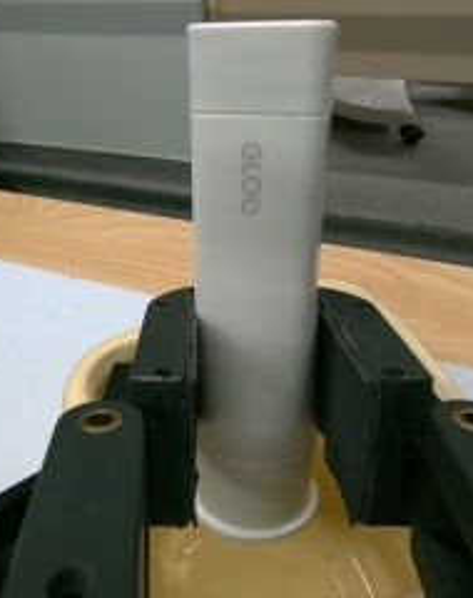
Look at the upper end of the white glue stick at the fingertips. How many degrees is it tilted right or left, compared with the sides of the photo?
0 deg

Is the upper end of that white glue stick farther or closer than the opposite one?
Closer

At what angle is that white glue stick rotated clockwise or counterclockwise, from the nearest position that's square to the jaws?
Counterclockwise by 2 deg

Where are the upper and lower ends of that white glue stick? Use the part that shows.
(260,21) and (258,539)

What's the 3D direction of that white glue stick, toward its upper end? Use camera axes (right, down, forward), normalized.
[-0.01, -0.94, -0.33]

